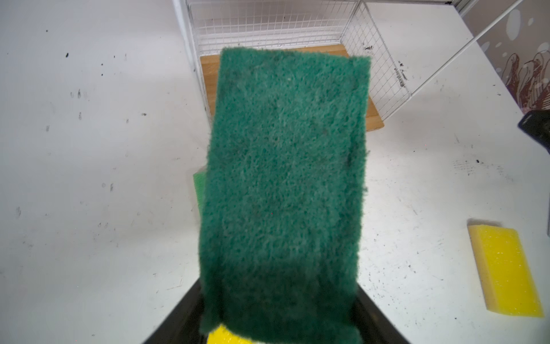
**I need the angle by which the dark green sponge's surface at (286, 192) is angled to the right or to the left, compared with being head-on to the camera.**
left by 1°

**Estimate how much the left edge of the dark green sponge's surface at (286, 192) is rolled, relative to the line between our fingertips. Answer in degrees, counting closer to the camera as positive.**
-5

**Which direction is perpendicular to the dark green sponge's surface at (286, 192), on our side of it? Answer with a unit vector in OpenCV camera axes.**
x=-0.07, y=-0.11, z=-0.99

